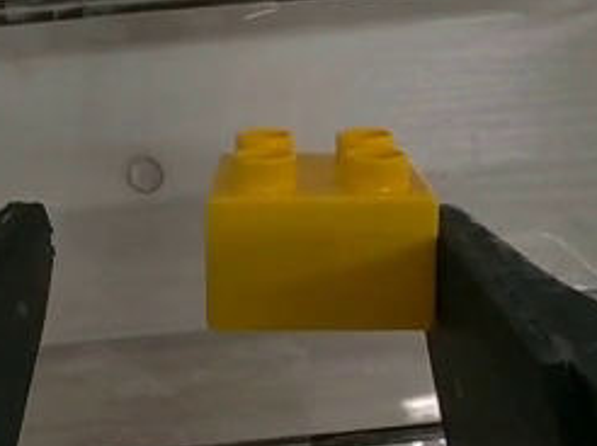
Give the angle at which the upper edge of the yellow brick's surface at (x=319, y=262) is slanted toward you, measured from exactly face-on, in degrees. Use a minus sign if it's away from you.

17

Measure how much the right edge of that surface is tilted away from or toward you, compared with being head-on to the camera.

away from me by 5 degrees

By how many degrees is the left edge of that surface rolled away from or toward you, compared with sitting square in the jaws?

toward me by 2 degrees

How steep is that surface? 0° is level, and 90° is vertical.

2 degrees

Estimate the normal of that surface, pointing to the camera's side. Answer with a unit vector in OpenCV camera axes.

[0.06, 0.25, -0.97]

